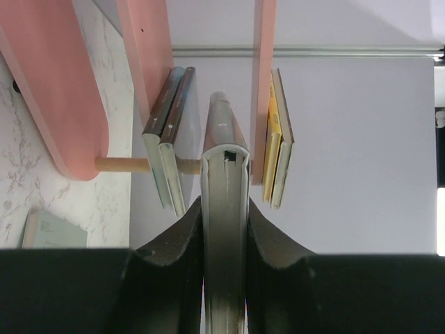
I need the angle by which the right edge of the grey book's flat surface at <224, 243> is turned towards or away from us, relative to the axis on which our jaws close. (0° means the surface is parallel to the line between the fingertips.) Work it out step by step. Normal (right, down, forward): [0.01, 0.21, -0.98]
Line between the fingertips: [1.00, -0.01, -0.02]
Result: Away by 1°
